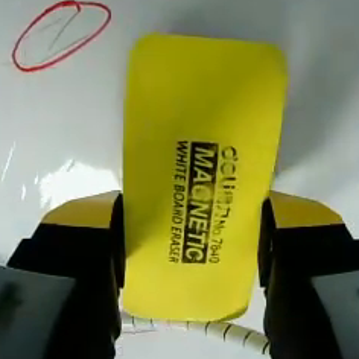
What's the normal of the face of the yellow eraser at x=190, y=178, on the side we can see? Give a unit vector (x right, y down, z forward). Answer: (0.01, 0.36, -0.93)
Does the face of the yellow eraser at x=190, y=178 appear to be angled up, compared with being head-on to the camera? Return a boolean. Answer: False
